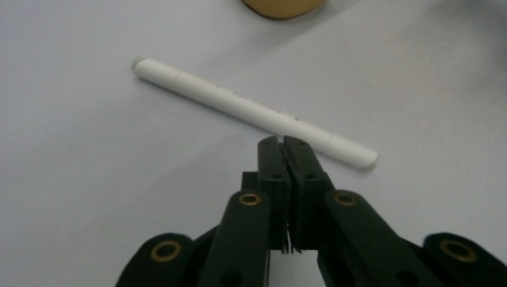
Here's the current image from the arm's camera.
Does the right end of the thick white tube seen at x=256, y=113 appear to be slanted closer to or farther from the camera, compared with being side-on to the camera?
closer
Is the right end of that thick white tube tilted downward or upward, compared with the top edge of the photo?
down
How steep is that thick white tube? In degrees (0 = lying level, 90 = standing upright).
0°
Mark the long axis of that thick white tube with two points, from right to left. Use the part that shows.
x=376, y=162 and x=133, y=62
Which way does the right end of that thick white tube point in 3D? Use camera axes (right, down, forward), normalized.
x=0.92, y=0.39, z=-0.08
